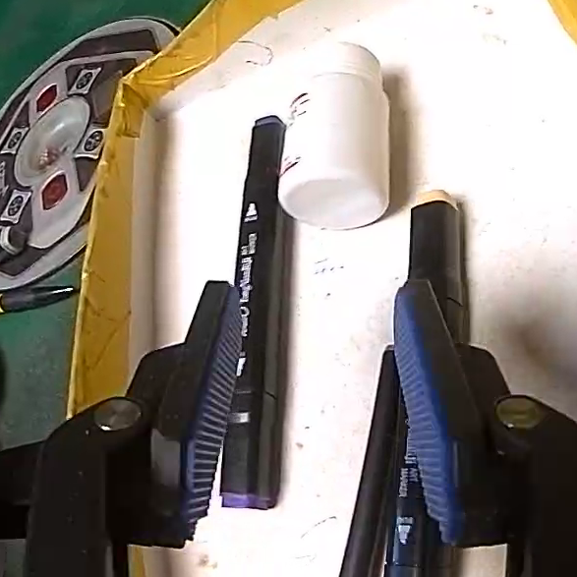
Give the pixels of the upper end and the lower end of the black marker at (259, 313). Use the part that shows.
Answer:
(266, 115) and (257, 508)
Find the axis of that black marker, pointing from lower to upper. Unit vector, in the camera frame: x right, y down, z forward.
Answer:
(0.01, -0.92, 0.39)
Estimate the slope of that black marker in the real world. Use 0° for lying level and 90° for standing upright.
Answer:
2 degrees.
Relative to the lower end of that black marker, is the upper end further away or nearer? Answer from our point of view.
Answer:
Further away.
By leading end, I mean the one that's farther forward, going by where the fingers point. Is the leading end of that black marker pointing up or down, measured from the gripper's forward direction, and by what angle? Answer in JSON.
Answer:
{"direction": "up", "degrees": 38}
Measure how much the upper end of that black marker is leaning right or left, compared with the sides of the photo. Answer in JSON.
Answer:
{"direction": "right", "degrees": 1}
